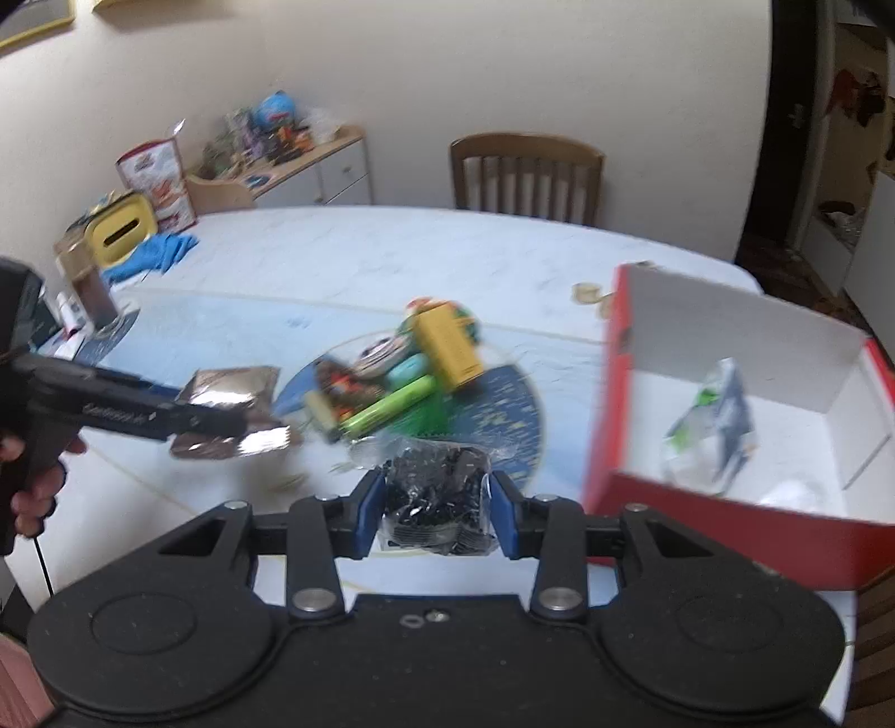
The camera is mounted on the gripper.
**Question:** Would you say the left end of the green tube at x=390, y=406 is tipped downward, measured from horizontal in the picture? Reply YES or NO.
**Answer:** YES

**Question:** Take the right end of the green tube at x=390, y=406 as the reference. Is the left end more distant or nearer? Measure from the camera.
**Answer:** nearer

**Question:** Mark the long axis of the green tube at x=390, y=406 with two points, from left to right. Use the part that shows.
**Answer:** x=345, y=434 and x=436, y=379

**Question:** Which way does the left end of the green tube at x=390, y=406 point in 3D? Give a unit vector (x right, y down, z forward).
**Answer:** [-0.79, 0.47, -0.39]

